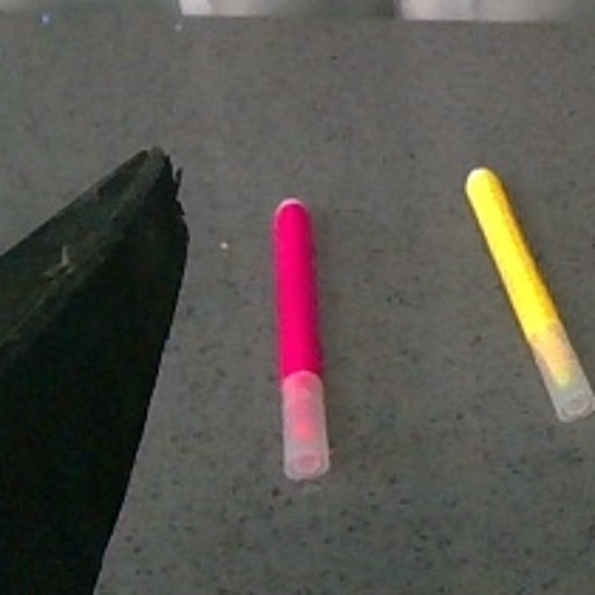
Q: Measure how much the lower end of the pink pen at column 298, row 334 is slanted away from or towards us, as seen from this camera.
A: 41° towards
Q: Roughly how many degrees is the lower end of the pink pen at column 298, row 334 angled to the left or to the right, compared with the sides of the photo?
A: 4° right
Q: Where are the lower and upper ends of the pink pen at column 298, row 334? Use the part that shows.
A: column 307, row 478 and column 289, row 199
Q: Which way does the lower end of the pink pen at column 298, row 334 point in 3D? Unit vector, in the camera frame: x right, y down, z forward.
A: [0.07, 0.74, -0.67]
